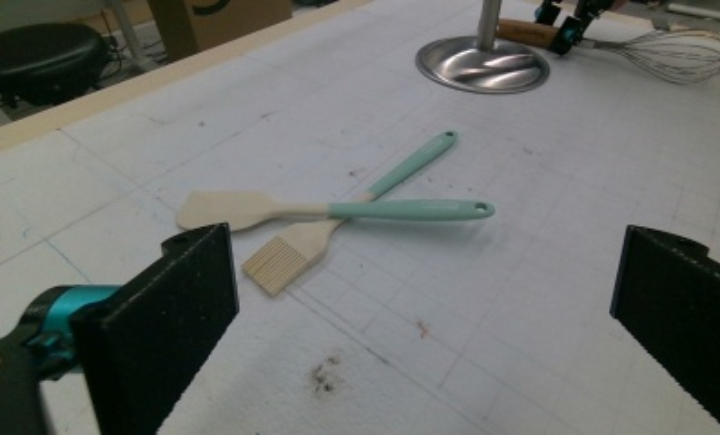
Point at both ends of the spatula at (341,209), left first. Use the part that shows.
(176,208) and (494,211)
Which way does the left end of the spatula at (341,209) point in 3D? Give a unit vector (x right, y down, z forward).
[-0.97, -0.01, 0.23]
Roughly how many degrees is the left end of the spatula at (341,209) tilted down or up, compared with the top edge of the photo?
Up by 1 degree.
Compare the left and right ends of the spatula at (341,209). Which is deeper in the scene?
The left end.
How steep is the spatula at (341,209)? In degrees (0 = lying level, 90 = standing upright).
7 degrees.
